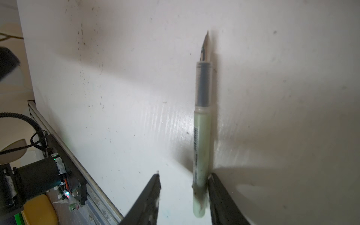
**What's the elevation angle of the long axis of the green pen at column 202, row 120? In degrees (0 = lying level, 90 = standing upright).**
2°.

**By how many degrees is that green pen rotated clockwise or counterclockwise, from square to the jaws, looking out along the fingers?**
Clockwise by 1°.

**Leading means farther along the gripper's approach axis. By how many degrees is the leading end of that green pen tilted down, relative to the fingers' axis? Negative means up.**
-74

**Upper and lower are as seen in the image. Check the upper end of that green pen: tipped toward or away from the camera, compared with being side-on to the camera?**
Toward.

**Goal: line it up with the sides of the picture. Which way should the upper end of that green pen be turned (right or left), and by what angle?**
Turn it left by 2°.

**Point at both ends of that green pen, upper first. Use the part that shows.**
column 205, row 31 and column 198, row 217

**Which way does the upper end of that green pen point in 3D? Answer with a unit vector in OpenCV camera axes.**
[0.00, -0.98, -0.20]

